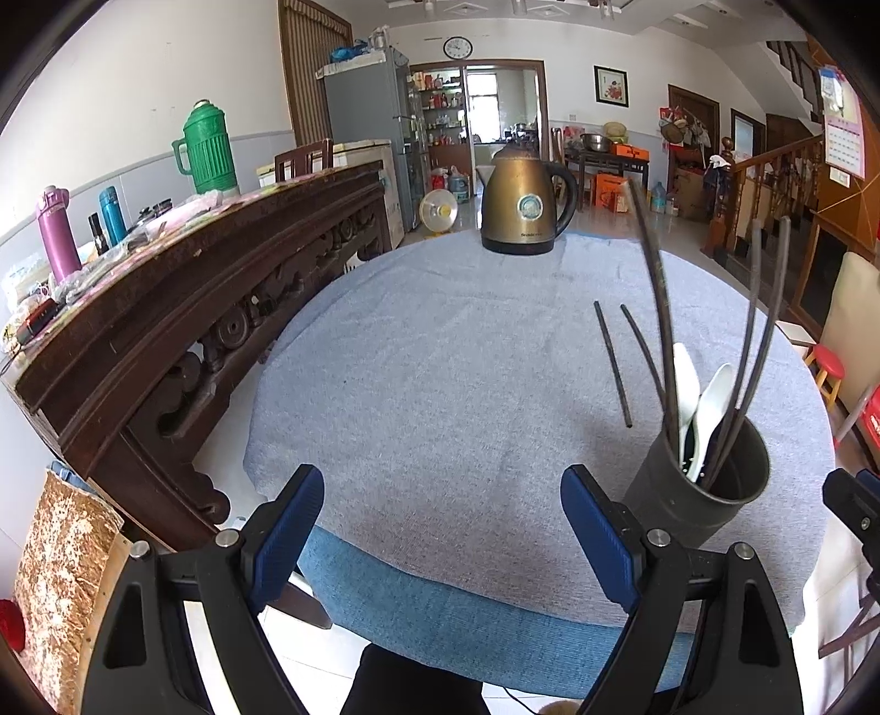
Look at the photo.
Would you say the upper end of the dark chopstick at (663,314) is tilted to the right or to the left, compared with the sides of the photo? left
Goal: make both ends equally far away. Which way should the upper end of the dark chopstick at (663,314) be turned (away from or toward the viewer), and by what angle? turn it 11 degrees away from the viewer
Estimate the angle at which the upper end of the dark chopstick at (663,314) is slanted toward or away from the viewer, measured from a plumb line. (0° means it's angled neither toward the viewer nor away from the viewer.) 14 degrees away
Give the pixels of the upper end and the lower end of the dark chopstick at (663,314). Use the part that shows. (630,178) and (670,454)
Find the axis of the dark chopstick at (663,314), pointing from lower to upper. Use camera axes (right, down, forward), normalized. (-0.27, -0.95, -0.17)
